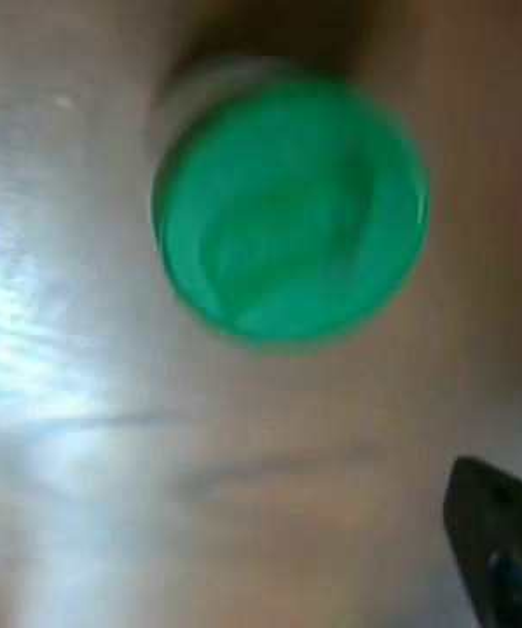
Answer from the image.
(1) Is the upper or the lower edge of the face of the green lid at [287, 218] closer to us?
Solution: Upper.
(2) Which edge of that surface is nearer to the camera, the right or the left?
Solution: Left.
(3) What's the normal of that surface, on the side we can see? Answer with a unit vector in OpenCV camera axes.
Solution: [0.21, 0.40, -0.89]
